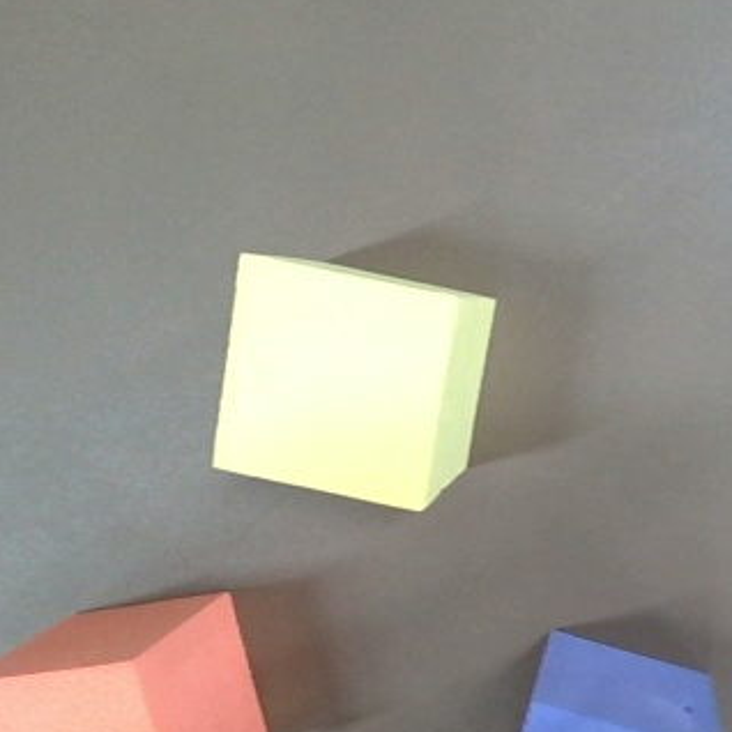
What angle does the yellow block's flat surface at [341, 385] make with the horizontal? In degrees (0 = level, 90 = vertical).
1 degree.
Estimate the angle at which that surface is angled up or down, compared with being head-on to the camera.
6 degrees down.
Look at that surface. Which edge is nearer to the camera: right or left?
The right edge.
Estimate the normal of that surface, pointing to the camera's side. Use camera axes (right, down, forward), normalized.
[-0.30, 0.08, -0.95]
